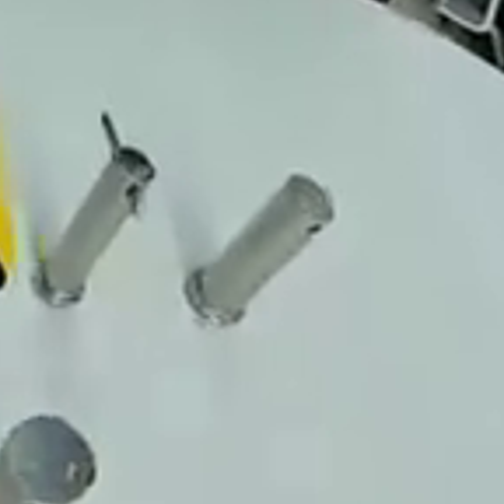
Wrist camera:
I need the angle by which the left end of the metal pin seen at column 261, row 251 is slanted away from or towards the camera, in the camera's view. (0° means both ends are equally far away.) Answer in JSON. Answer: {"direction": "away", "degrees": 36}
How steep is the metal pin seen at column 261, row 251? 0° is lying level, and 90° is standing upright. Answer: 88°
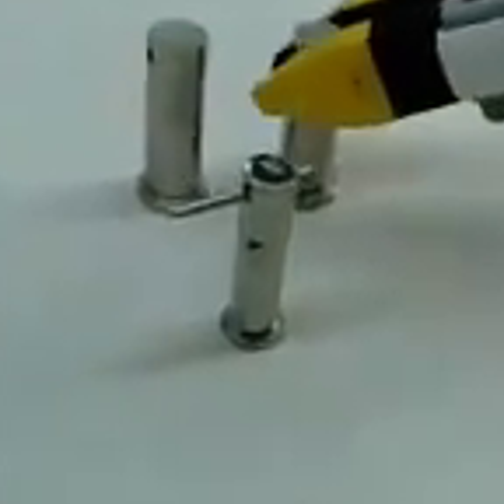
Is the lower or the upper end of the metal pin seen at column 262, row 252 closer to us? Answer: Upper
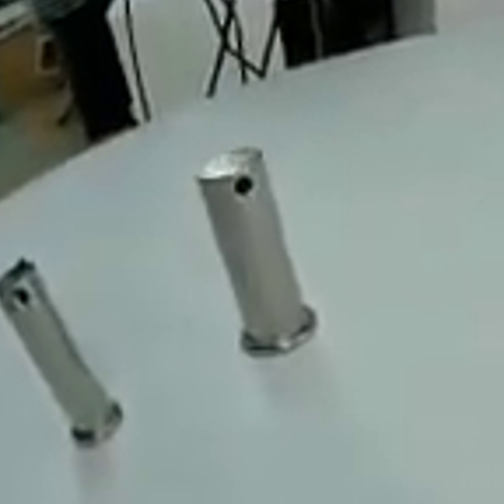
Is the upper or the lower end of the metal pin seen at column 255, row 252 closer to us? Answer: Upper
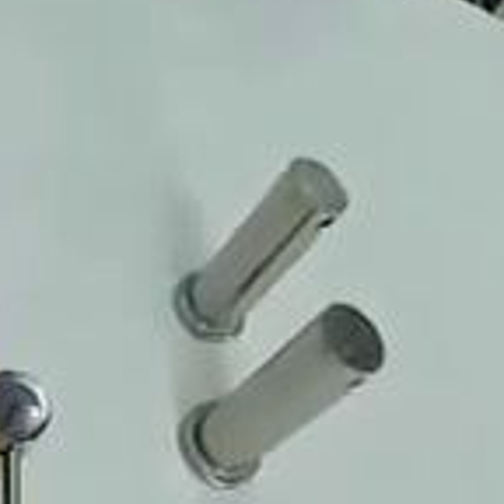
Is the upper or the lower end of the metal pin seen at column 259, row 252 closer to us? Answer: Upper
